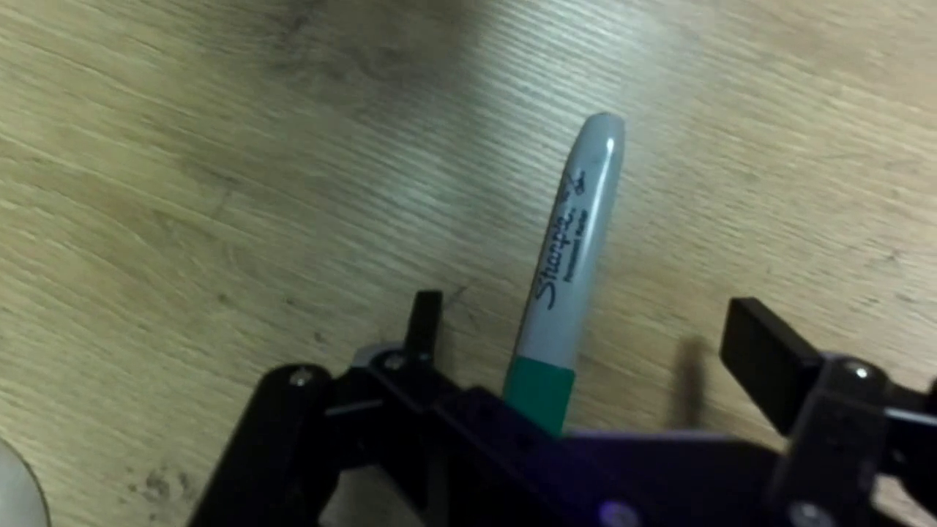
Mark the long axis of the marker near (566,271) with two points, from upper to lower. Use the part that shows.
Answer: (607,113) and (525,426)
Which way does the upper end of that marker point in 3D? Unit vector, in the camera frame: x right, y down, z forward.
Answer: (0.28, -0.94, 0.19)
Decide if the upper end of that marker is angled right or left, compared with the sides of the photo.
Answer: Right
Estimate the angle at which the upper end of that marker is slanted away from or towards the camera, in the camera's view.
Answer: 14 degrees away
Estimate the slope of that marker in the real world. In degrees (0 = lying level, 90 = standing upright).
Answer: 3 degrees
